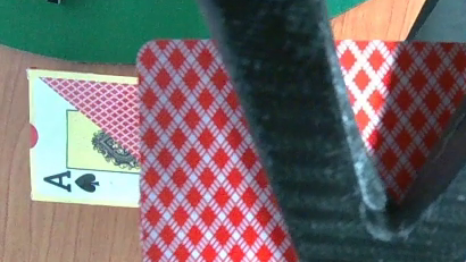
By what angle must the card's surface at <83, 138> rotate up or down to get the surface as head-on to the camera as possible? Turn it 6 degrees up
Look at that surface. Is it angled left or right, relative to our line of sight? Left
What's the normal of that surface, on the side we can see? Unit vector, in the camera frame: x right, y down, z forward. x=-0.27, y=0.07, z=-0.96
